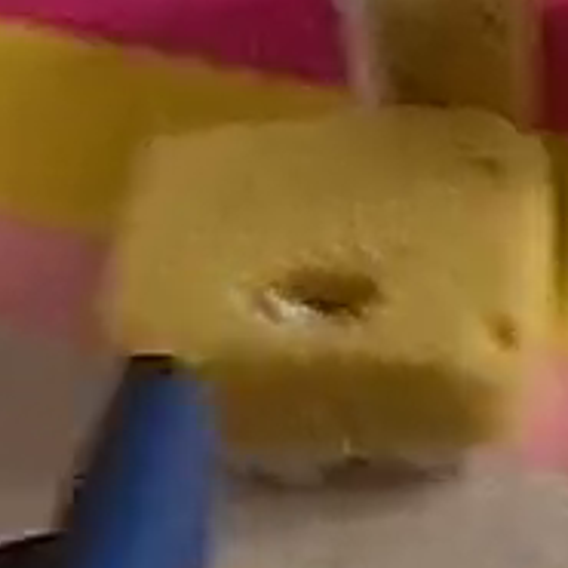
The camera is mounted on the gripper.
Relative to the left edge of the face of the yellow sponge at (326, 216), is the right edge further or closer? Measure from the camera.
Closer.
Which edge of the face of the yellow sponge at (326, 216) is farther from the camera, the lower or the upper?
The upper edge.
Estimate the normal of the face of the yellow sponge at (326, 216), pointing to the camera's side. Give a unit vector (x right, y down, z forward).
x=-0.19, y=-0.63, z=-0.75
